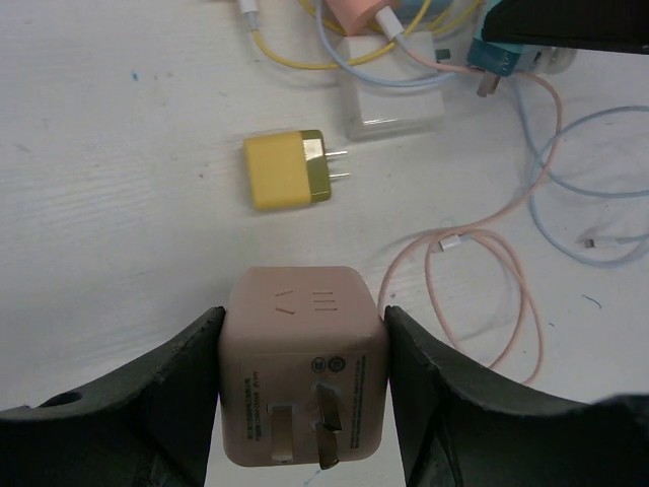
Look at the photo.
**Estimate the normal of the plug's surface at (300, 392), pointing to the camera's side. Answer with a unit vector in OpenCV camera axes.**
[0.10, 0.29, -0.95]

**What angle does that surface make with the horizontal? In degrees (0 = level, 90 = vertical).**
17°.

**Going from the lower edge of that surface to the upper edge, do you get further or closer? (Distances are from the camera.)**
Closer.

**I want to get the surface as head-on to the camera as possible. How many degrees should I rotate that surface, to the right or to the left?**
Turn it to the left by 3°.

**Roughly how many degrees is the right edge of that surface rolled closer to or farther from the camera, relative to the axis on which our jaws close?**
Farther from the camera by 6°.

